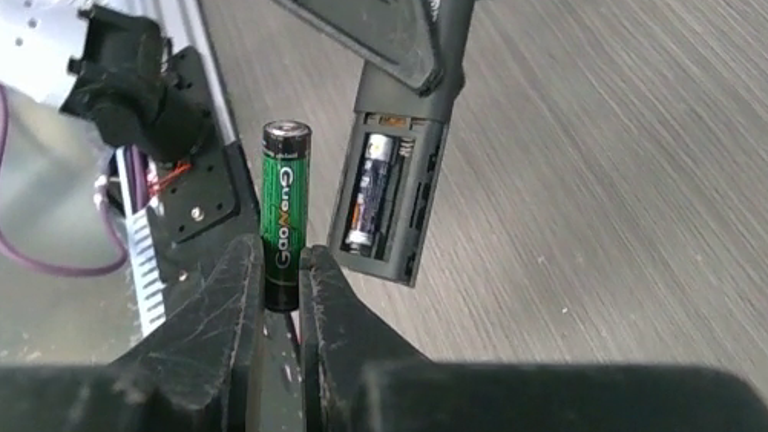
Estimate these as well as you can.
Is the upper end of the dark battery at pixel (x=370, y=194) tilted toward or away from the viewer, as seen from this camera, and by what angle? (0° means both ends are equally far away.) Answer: 4 degrees away from the viewer
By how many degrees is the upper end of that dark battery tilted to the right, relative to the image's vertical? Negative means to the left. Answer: 11
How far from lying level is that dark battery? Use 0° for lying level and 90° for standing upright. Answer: 13 degrees
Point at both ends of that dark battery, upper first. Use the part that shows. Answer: (x=382, y=134) and (x=359, y=254)
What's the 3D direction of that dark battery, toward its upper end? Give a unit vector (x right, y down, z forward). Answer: x=0.19, y=-0.98, z=0.04
